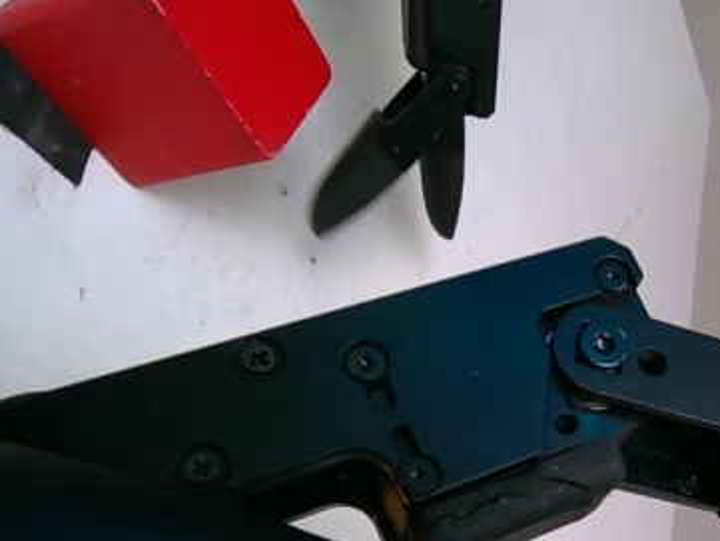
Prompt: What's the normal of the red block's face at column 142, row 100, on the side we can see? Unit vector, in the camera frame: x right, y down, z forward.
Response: (-0.36, 0.69, -0.63)

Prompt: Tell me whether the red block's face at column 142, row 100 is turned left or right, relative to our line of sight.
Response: left

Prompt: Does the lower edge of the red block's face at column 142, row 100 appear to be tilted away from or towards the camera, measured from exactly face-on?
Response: away from the camera

